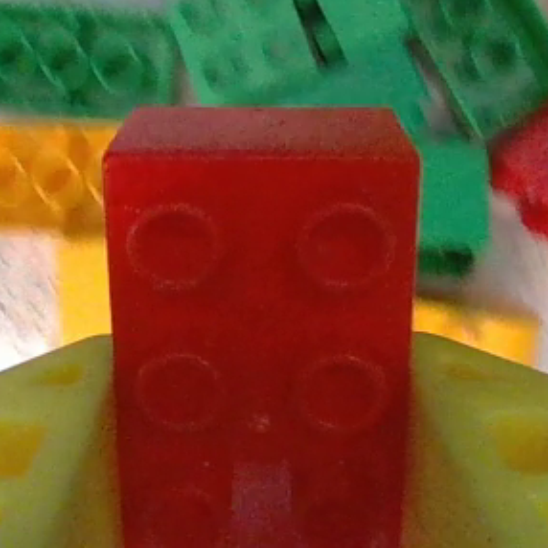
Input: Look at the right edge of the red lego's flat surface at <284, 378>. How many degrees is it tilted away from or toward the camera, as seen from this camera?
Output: Away by 2°.
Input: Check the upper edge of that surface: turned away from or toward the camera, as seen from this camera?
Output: Toward.
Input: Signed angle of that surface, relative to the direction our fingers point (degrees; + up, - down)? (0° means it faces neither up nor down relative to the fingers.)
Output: 15
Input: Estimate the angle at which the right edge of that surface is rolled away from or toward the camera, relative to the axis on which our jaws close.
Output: 0°.
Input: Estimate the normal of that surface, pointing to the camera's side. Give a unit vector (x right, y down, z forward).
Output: (0.02, 0.42, -0.91)
